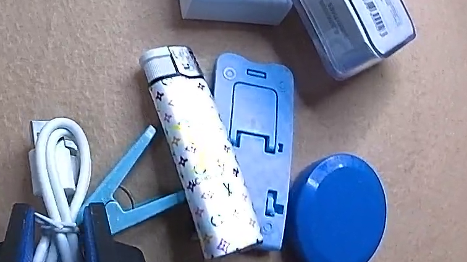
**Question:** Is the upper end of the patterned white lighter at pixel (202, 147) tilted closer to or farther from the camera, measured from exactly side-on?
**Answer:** Farther

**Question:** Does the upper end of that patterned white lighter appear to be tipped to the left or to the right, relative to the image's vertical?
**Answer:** Left

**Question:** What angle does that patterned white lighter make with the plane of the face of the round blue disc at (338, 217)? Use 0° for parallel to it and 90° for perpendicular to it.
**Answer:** 8 degrees

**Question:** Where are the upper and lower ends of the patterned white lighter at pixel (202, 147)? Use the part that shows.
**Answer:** (161, 44) and (235, 252)

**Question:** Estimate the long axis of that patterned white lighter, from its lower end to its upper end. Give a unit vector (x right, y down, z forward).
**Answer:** (-0.37, -0.90, 0.25)

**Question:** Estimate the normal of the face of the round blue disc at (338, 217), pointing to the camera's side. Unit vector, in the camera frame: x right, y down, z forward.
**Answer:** (0.30, -0.23, -0.93)

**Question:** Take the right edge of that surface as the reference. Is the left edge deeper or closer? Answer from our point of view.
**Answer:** Closer

